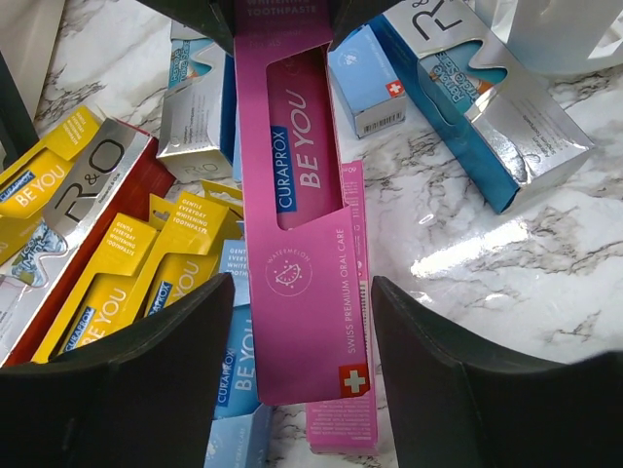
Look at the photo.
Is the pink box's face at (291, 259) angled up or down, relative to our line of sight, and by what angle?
Up by 5°
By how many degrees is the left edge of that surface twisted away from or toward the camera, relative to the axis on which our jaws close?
Toward the camera by 1°
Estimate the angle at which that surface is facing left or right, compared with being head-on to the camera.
Left by 3°
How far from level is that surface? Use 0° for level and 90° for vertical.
14°
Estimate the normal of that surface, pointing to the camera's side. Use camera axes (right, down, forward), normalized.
x=0.00, y=-0.16, z=-0.99
